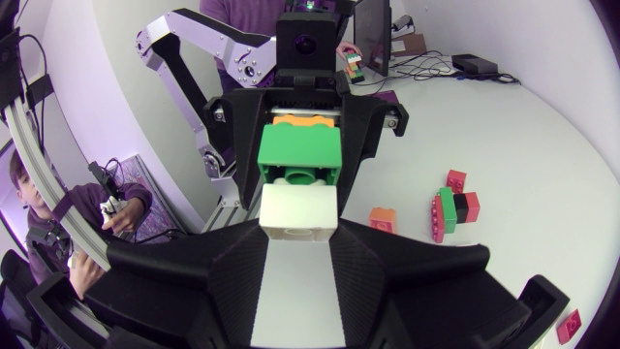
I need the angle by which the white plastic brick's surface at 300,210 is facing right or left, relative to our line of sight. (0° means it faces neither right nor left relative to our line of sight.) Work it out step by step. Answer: Normal (right, down, forward): x=0.00, y=-0.47, z=-0.88
Result: 2 deg left.
